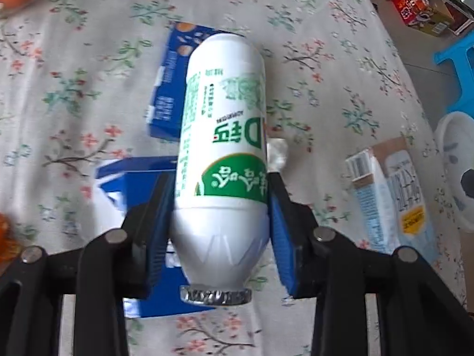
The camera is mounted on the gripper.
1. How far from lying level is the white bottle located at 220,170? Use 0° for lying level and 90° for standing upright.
1 degree
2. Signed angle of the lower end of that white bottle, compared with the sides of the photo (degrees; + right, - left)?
-2
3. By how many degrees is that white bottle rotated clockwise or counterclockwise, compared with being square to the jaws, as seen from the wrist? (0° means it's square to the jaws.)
2 degrees clockwise
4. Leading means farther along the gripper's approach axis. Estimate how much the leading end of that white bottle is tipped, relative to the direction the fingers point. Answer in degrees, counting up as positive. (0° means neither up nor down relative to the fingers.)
49
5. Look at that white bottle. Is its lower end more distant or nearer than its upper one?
nearer
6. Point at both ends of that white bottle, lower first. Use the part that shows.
216,305 and 224,34
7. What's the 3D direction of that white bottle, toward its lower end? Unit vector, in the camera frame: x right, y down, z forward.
[-0.01, 0.98, -0.20]
